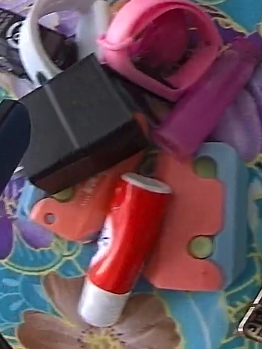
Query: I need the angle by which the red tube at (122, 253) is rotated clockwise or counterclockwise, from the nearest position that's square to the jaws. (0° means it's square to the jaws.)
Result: 22° CW
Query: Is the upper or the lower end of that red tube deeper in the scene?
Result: lower
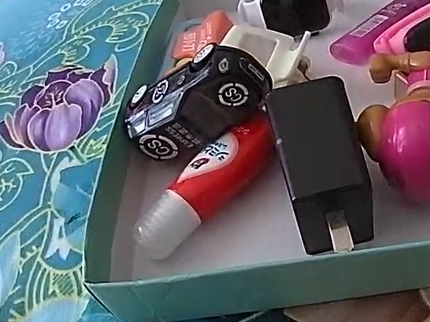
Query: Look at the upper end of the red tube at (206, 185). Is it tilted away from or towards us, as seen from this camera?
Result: away
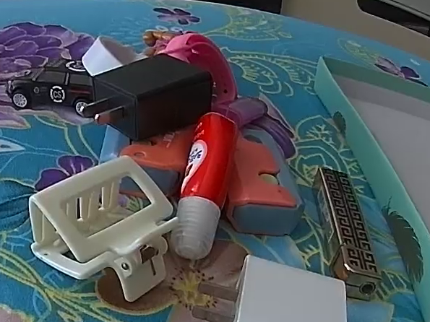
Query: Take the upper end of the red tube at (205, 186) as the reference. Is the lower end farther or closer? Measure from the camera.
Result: closer
